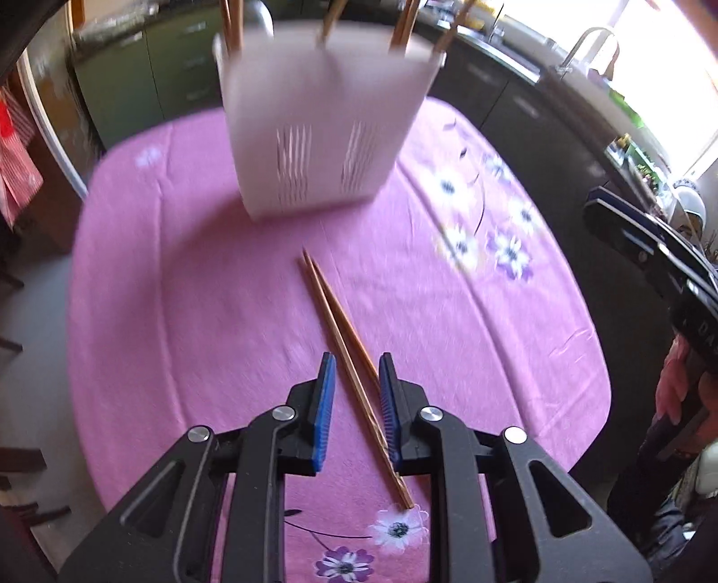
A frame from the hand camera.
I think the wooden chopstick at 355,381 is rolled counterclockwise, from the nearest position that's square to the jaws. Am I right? Yes.
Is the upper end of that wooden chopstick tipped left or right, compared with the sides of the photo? Left.
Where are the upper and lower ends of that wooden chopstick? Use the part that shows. 304,249 and 410,508
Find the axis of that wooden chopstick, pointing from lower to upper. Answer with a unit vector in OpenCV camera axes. [-0.38, -0.88, 0.28]
